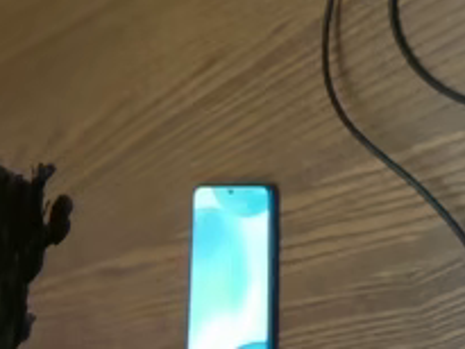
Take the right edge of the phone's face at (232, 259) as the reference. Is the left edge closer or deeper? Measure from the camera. deeper
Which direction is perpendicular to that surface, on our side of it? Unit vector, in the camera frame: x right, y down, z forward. (-0.66, 0.02, -0.75)
